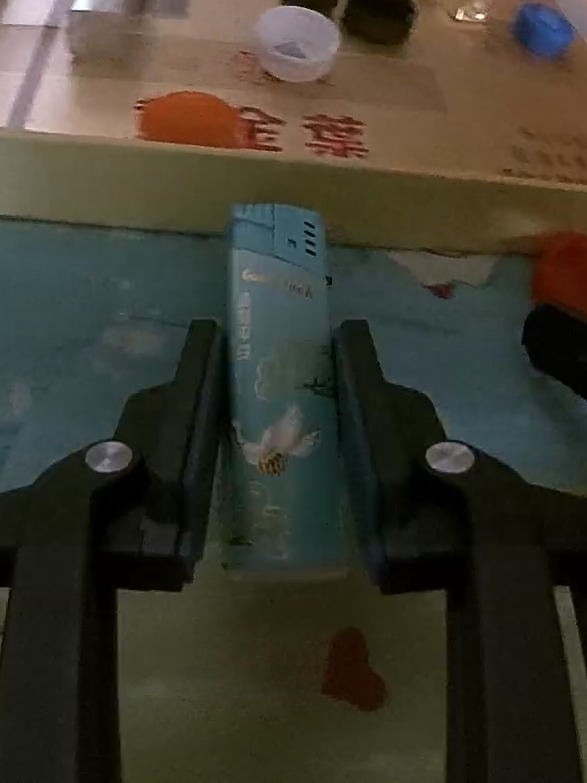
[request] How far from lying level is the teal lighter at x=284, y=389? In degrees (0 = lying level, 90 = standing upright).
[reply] 1 degree
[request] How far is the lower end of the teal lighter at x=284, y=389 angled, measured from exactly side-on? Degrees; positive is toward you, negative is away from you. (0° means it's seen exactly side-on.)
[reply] 25
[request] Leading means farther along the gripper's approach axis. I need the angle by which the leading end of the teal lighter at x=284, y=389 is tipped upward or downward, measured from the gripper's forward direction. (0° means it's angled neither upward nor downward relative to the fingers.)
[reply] Upward by 32 degrees
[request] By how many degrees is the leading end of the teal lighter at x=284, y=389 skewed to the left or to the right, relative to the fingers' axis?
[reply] To the left by 2 degrees
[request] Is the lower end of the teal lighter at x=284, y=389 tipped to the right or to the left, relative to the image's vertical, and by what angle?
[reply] To the right by 2 degrees
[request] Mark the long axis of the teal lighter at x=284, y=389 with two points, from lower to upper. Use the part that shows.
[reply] x=292, y=575 and x=277, y=202
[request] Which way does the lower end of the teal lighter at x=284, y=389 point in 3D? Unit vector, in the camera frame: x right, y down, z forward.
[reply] [0.04, 0.92, -0.38]
